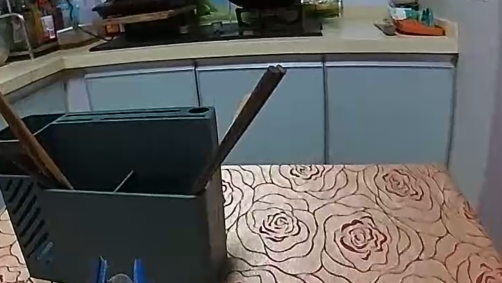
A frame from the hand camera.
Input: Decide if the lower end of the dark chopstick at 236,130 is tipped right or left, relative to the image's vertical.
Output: Left
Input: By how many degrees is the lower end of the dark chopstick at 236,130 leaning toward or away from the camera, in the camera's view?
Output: Away by 41 degrees
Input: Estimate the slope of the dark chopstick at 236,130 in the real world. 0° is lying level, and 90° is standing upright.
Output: 51 degrees
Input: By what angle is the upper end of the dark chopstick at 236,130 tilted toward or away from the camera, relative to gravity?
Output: Toward by 28 degrees
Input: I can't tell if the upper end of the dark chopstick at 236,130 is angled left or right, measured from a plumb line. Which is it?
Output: Right
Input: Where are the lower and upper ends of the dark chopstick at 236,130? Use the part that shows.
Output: 192,194 and 279,65
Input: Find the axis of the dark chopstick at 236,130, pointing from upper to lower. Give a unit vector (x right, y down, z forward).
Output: [-0.46, 0.62, 0.64]
